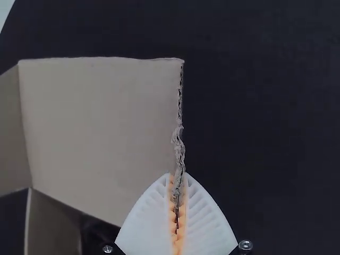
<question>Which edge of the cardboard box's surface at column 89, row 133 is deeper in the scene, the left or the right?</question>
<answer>Left</answer>
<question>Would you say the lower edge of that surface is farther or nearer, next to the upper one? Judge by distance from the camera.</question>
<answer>Farther</answer>
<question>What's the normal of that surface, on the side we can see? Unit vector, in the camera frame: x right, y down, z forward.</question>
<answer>x=-0.43, y=0.23, z=-0.87</answer>
